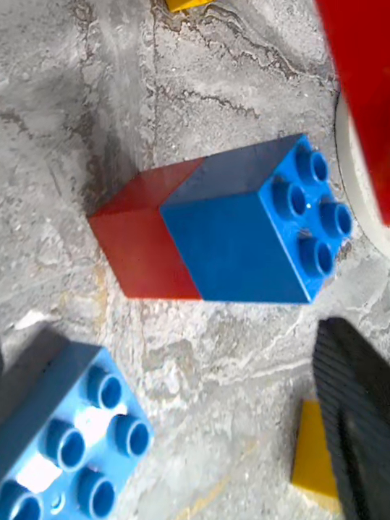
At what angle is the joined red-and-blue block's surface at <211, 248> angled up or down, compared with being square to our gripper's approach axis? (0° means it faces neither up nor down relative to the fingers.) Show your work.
Normal (right, down, forward): (-0.54, 0.57, -0.61)
Fingers: (-0.05, -0.72, 0.69)
Result: 2° up
